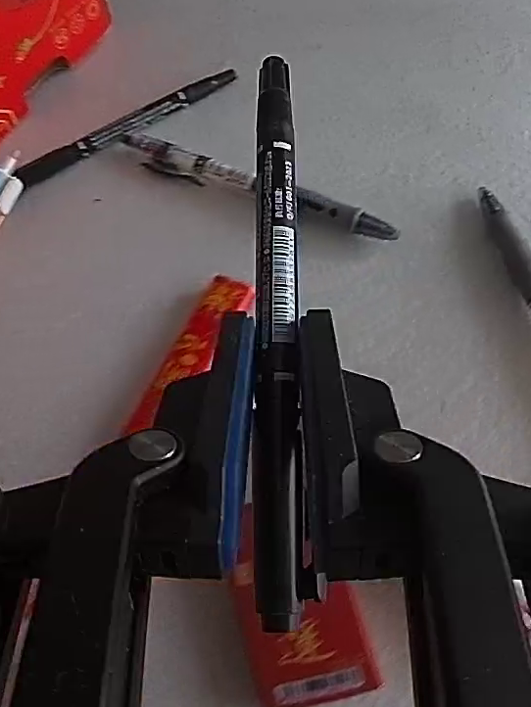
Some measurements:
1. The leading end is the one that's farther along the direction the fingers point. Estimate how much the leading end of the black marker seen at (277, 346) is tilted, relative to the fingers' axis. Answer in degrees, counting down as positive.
-38
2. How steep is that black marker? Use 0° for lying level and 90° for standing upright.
5 degrees.
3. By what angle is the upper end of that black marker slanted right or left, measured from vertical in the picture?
0 degrees.
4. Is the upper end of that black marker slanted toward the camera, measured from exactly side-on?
No.
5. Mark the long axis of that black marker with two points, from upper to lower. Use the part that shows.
(276, 57) and (277, 632)
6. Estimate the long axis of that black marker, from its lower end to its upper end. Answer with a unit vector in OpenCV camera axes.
(0.01, -0.94, 0.34)
